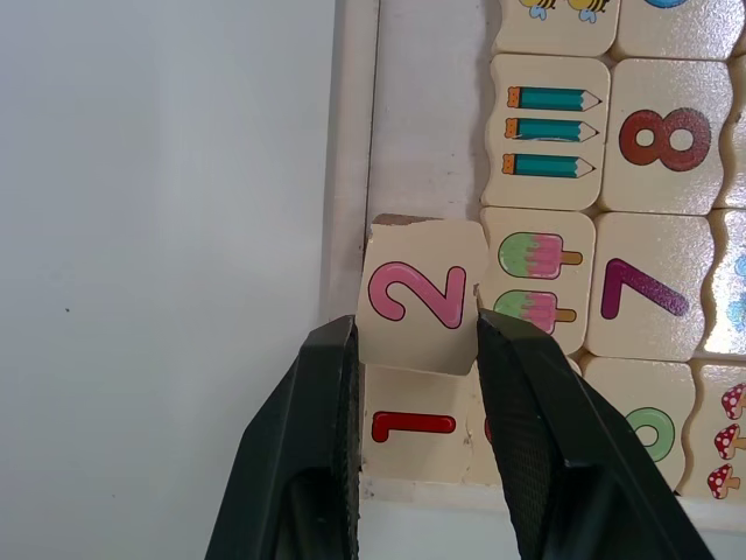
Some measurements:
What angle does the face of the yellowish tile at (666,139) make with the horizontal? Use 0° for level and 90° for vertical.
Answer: 1°
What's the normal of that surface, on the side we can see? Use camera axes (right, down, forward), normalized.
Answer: (-0.03, 0.09, -1.00)
